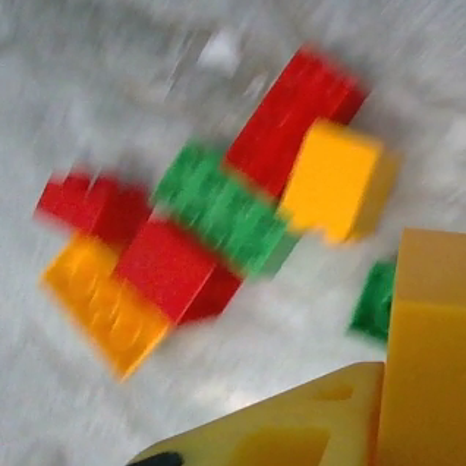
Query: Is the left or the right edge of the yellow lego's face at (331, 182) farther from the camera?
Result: left
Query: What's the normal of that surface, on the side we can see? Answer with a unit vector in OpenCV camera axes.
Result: (-0.52, 0.00, -0.85)
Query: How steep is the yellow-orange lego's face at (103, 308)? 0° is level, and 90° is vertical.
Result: 0°
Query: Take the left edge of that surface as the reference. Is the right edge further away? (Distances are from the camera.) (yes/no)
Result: no
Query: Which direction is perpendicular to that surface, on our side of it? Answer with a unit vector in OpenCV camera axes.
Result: (-0.53, -0.01, -0.85)
